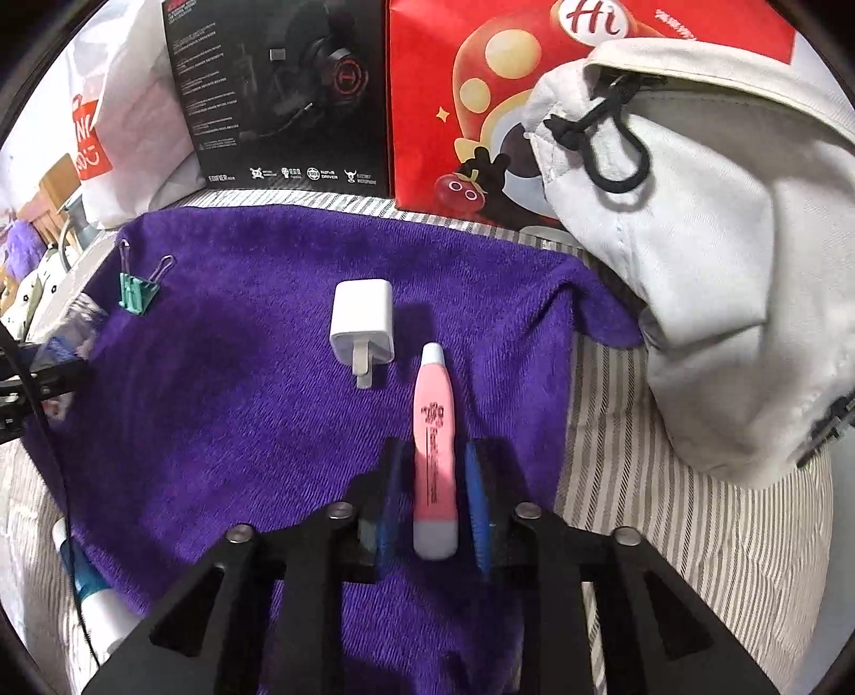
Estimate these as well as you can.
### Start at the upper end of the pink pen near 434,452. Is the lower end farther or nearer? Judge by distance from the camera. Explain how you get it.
Ends: lower 436,560; upper 432,342
Axis, upper to lower (right, down, forward): x=0.01, y=0.84, z=-0.54
Result: Nearer.

